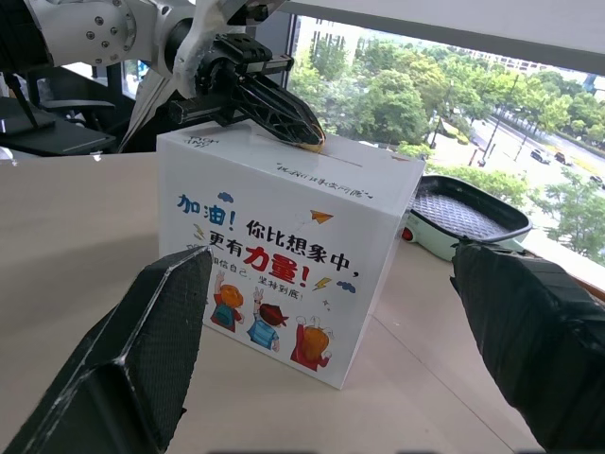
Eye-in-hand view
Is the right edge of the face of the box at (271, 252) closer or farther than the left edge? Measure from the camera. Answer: Closer.
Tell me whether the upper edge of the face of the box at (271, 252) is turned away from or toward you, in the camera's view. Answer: Toward me.
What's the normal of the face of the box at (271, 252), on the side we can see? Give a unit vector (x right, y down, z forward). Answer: [-0.45, 0.31, -0.84]
